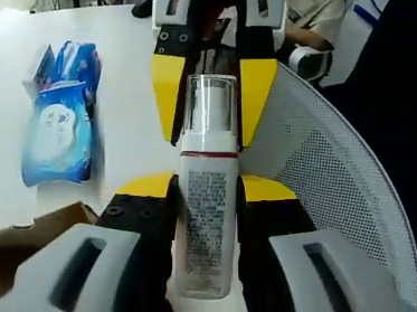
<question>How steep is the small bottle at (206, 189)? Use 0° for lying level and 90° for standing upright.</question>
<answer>24 degrees</answer>
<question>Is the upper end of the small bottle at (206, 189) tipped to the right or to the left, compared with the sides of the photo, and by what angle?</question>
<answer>3 degrees right</answer>
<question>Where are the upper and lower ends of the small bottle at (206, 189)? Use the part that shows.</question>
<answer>(211, 75) and (201, 298)</answer>
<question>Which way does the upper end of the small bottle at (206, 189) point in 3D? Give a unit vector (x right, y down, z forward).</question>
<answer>x=0.04, y=-0.99, z=0.10</answer>
